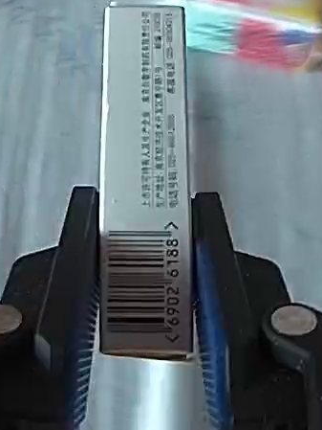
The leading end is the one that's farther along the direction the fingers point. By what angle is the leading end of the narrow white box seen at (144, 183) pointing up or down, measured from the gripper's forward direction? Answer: 48° up
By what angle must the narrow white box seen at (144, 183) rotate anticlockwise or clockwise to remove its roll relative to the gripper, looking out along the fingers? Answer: 0°
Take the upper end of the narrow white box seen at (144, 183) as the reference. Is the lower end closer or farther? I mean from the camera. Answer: closer
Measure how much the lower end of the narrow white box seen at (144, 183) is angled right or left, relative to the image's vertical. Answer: 0°
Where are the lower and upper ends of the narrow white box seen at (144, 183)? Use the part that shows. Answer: (144, 362) and (144, 3)
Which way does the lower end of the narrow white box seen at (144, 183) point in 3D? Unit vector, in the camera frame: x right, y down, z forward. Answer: x=0.01, y=0.98, z=-0.20
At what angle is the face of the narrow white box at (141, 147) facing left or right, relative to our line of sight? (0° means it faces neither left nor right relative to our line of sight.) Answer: 1° right
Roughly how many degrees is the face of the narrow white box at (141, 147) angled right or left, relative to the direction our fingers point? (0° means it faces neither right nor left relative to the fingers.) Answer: 0°
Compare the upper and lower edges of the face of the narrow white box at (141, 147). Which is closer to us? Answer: the lower edge
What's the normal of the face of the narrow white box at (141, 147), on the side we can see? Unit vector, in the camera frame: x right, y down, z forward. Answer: x=0.05, y=-0.22, z=-0.97
